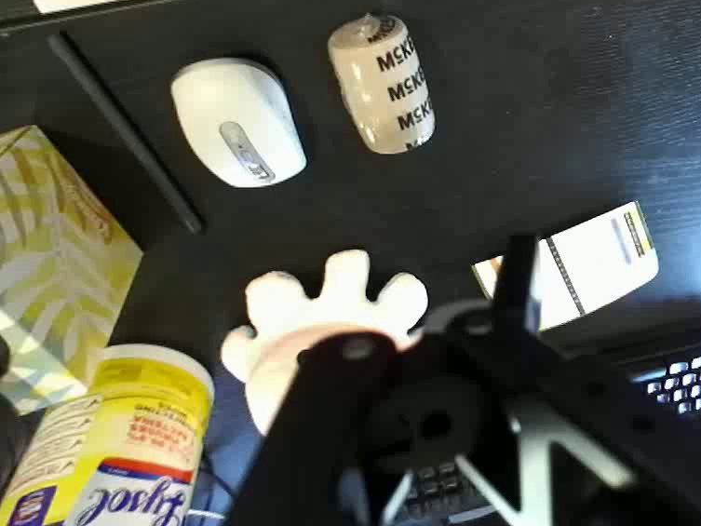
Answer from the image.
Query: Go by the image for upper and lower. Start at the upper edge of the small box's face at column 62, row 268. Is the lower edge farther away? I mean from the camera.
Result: No
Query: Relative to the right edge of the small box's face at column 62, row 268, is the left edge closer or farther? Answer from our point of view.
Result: Closer
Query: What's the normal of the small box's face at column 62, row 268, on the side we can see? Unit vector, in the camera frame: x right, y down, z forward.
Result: [0.92, -0.36, -0.18]
